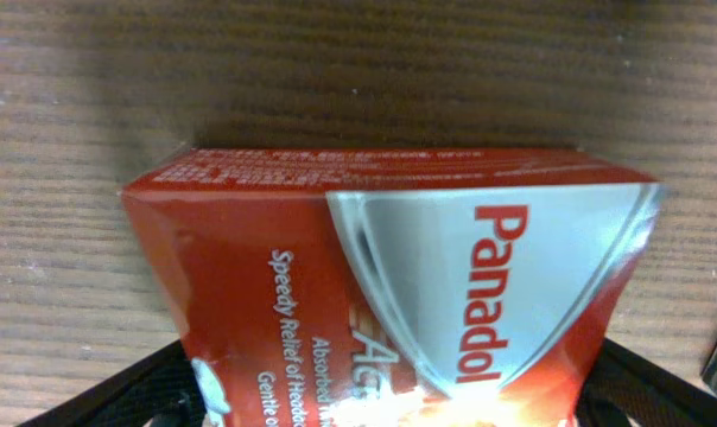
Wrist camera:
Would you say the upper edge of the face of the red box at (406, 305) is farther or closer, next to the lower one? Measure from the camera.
closer

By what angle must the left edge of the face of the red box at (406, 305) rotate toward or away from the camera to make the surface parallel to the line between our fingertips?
turn it away from the camera by 4°

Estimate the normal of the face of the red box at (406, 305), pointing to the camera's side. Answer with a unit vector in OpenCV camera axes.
[0.01, 0.34, -0.94]

